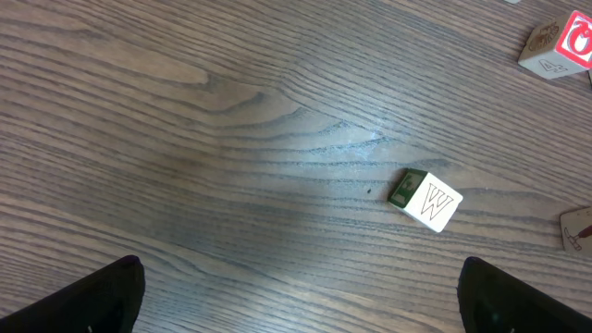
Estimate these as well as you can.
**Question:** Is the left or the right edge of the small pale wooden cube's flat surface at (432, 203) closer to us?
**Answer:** Left

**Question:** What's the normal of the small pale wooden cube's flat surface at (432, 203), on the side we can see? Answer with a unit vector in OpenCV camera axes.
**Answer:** x=0.08, y=0.06, z=-1.00

